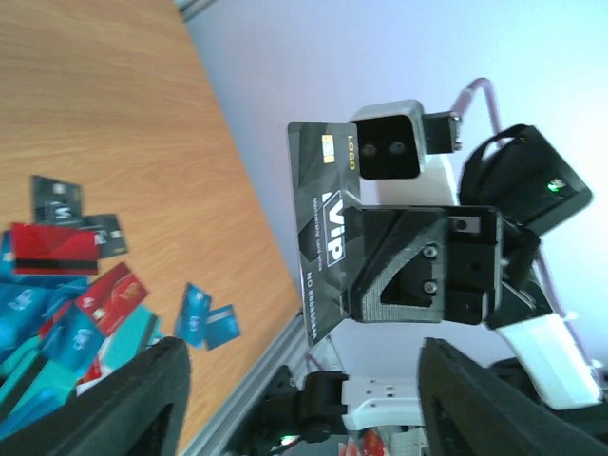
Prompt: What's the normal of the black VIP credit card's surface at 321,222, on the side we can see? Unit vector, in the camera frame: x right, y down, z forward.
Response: (0.79, 0.07, -0.61)

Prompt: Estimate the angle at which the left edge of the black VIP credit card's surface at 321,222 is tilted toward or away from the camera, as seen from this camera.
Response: 55° toward

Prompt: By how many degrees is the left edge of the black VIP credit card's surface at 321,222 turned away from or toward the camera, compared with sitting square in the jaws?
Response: 52° toward

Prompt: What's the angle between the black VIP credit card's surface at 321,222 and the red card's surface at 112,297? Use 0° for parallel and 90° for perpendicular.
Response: 30°

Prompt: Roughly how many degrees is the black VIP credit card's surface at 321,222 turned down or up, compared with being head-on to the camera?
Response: 6° down

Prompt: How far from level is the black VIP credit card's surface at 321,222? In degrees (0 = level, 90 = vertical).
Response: 26°

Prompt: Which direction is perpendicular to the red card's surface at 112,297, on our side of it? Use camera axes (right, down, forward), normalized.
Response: (0.86, -0.37, -0.35)

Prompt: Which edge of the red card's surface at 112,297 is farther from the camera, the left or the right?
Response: Right

